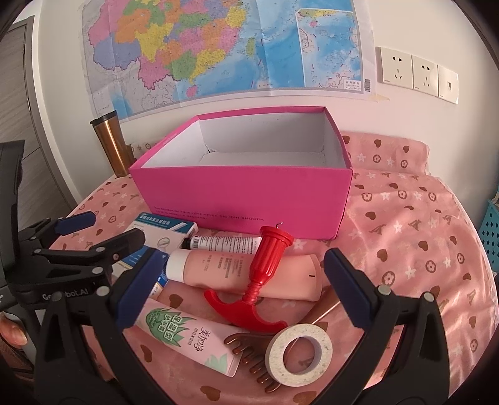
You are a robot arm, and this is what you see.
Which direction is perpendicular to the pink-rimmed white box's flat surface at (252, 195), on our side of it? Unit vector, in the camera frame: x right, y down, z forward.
[-0.24, 0.66, -0.71]
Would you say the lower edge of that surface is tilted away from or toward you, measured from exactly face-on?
Away from me.
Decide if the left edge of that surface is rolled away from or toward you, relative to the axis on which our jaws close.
Away from me.
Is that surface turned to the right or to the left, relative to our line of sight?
To the left.
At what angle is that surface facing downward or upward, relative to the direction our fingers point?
27 degrees downward.
